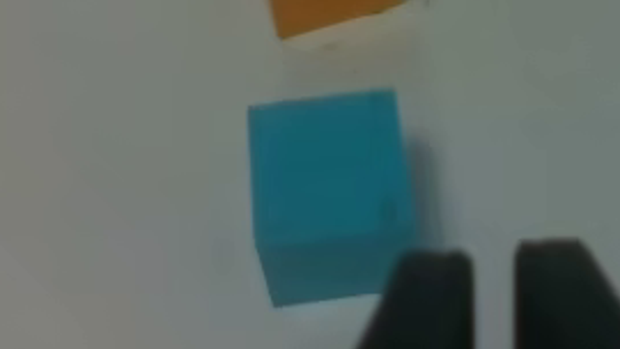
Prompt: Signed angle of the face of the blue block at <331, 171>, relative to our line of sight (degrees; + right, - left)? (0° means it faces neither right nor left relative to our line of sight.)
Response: -6

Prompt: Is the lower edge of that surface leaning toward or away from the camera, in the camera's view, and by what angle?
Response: 26° toward the camera

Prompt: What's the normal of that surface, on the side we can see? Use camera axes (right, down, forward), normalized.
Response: x=-0.10, y=-0.43, z=-0.89

